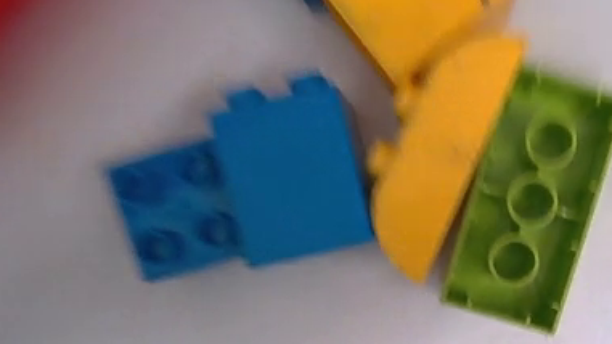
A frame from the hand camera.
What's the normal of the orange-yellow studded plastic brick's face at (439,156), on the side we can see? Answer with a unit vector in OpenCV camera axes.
[-0.19, -0.06, -0.98]
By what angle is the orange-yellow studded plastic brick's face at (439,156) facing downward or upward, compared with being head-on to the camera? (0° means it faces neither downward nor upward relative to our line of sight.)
5 degrees up.
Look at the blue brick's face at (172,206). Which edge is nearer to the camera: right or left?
Right.
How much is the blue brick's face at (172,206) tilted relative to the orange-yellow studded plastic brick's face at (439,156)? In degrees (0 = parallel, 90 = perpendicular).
5 degrees.
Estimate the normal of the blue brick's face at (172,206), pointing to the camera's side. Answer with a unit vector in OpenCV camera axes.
[-0.27, -0.04, -0.96]
